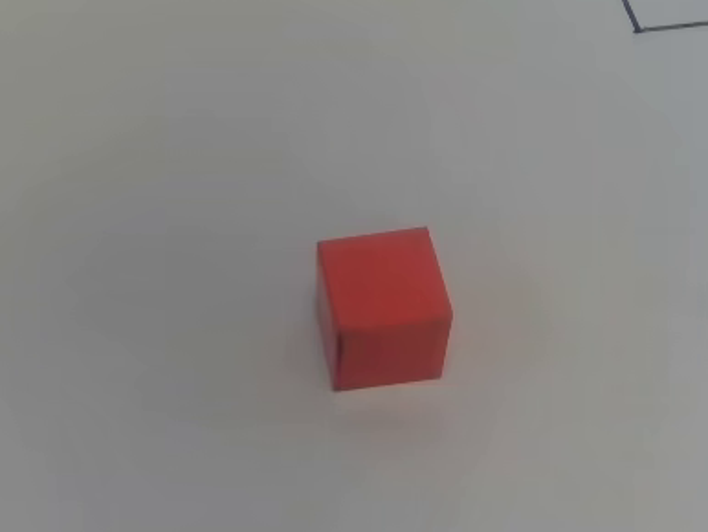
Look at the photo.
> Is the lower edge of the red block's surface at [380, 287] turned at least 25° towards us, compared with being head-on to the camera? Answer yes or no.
Yes.
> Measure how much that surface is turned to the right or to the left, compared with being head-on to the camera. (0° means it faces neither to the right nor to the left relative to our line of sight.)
Right by 3°.
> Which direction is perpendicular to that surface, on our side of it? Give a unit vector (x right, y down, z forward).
(0.03, -0.62, -0.79)
